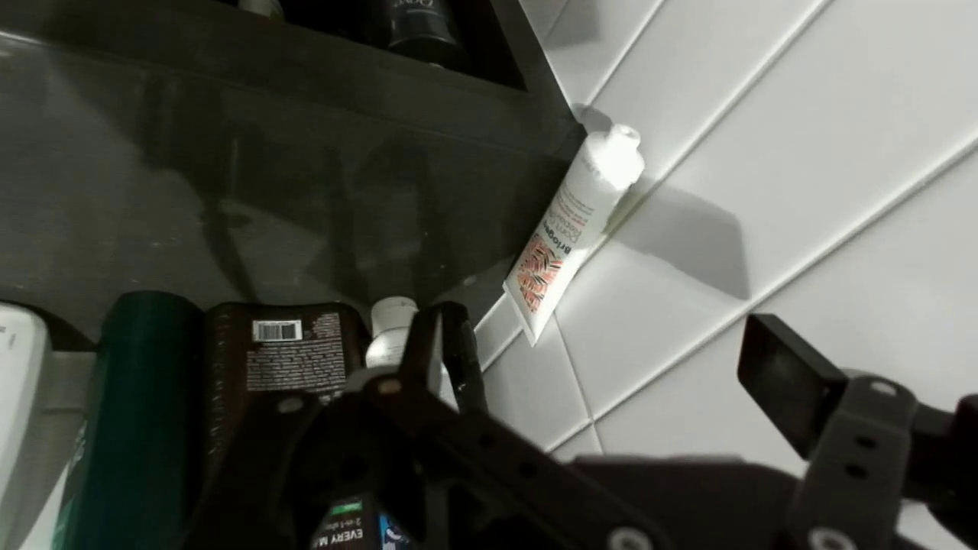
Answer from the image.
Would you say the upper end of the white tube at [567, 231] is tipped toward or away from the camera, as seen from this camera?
Toward
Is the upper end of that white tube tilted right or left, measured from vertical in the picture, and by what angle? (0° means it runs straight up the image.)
Right by 29 degrees
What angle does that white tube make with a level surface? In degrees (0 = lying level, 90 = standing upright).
4 degrees
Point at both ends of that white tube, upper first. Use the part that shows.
[627, 125] and [510, 332]
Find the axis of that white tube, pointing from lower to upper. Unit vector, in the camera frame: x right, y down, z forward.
[0.31, -0.66, -0.68]
